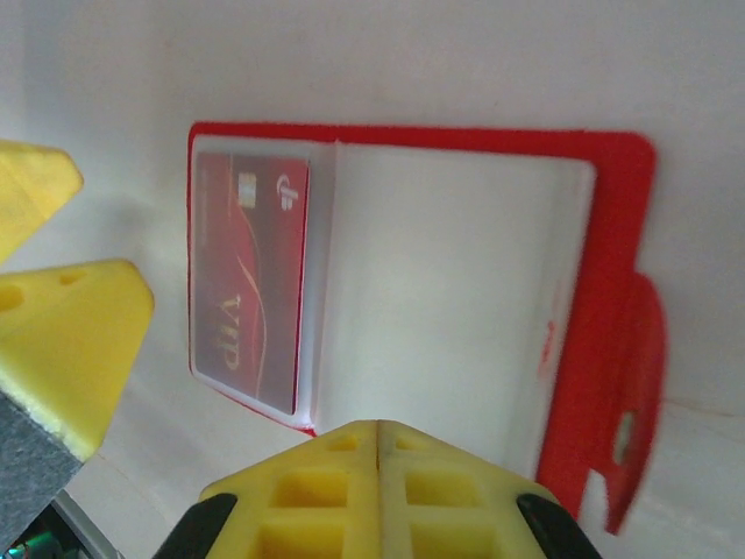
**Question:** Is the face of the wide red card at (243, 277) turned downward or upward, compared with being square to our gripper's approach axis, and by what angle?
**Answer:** 18 degrees up

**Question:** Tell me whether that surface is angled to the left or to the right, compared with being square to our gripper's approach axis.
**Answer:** left

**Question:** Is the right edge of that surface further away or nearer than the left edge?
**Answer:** nearer

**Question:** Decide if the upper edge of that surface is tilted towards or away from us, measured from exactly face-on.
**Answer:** towards

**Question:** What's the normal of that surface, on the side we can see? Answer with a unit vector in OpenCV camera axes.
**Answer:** (-0.55, 0.13, -0.83)

